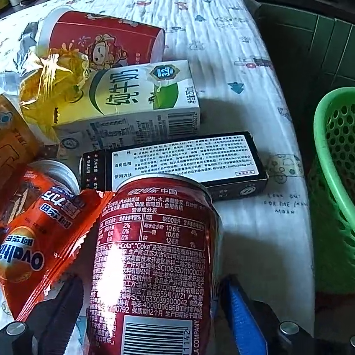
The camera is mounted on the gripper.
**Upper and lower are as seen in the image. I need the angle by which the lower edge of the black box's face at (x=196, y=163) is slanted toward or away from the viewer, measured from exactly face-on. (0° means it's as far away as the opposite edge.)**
Toward by 37°.

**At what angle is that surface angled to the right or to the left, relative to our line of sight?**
0°.

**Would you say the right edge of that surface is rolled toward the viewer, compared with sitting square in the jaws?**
Yes.

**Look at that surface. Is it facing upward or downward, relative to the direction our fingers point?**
Up.

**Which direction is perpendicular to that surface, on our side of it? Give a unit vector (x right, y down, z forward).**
x=-0.07, y=-0.56, z=-0.83

